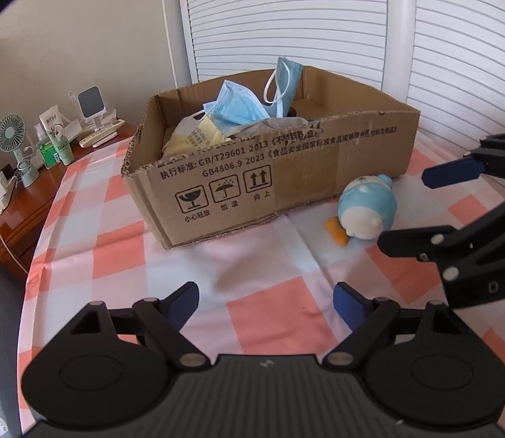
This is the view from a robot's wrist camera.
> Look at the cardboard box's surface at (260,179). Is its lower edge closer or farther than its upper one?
Farther
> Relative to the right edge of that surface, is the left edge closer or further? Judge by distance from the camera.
Closer
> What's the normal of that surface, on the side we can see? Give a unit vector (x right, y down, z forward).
(0.30, 0.64, -0.70)
